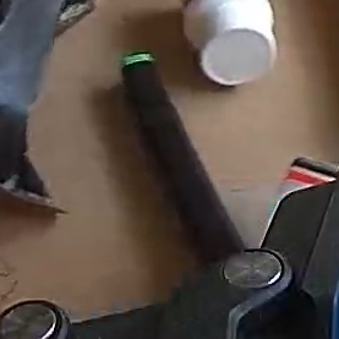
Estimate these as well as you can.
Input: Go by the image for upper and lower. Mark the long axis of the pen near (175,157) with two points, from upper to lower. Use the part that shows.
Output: (130,53) and (226,259)
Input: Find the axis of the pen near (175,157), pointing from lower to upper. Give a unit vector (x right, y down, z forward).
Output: (-0.32, -0.73, 0.60)
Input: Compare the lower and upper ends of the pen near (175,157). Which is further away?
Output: The upper end.
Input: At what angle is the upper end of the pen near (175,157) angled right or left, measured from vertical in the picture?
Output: Left by 25 degrees.
